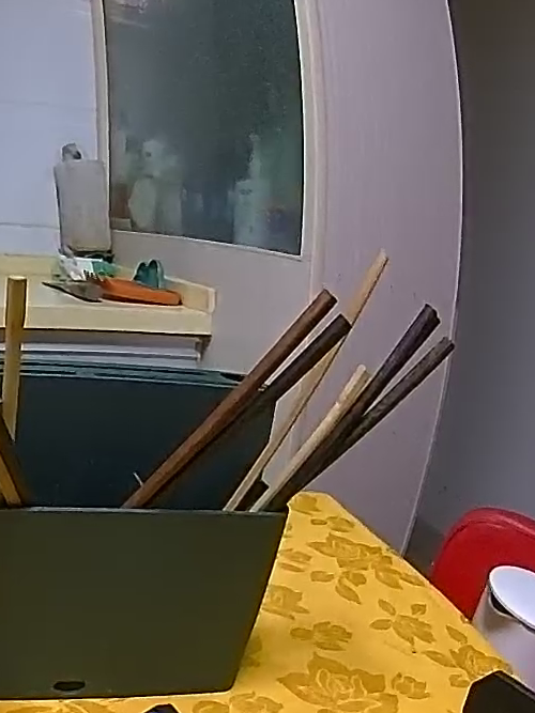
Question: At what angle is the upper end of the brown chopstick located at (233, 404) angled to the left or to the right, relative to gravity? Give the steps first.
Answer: Ends: upper (331, 294); lower (129, 512)
Axis, lower to upper (right, down, forward): (0.69, -0.72, -0.03)
Up: (0.17, -0.97, -0.16)
Result: To the right by 34°

